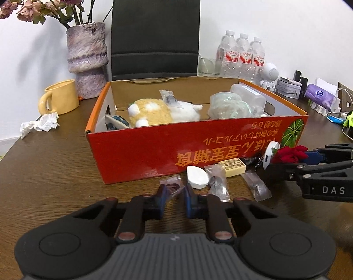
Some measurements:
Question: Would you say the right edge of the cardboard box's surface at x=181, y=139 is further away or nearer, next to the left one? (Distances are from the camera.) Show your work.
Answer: Normal (right, down, forward): (0.27, 0.57, -0.78)
Result: further away

